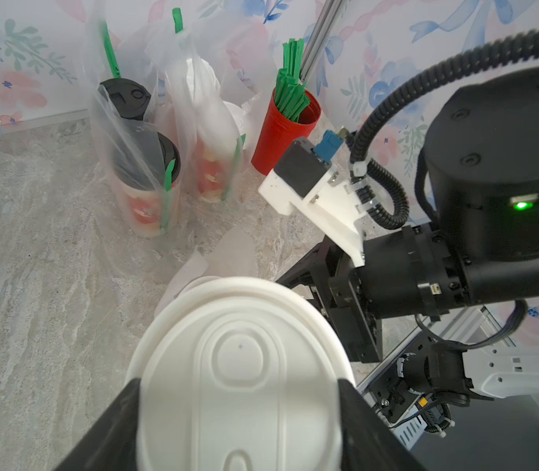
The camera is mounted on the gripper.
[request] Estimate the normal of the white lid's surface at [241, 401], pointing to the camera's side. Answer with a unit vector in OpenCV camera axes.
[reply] (0.17, -0.27, -0.95)
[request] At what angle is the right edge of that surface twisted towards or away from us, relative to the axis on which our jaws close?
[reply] 5 degrees away.
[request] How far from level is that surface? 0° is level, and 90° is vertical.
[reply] 14 degrees.
